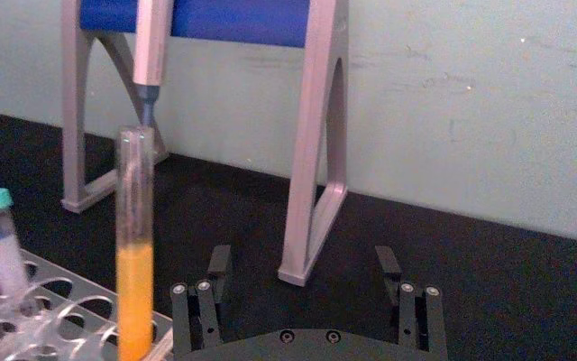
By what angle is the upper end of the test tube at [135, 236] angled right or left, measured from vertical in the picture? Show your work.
Ends: upper [135, 126]; lower [136, 360]
Result: 0°.
